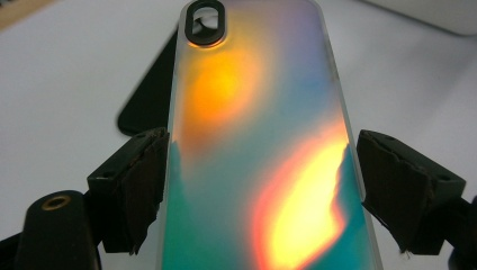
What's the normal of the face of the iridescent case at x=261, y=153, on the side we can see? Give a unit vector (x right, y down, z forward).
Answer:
x=-0.02, y=-0.35, z=-0.94
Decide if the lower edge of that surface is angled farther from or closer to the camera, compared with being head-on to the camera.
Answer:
closer
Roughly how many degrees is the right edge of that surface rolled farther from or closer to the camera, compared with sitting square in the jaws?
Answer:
1° closer
